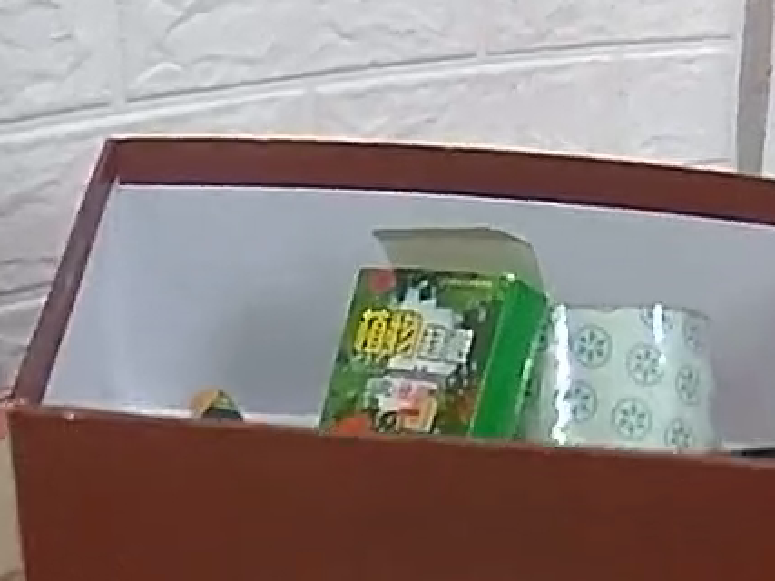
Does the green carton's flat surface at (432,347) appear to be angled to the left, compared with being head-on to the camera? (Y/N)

Y

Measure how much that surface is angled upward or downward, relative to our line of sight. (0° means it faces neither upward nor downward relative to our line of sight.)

28 degrees upward.

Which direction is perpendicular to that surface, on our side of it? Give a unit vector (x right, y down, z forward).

[-0.41, -0.46, -0.79]

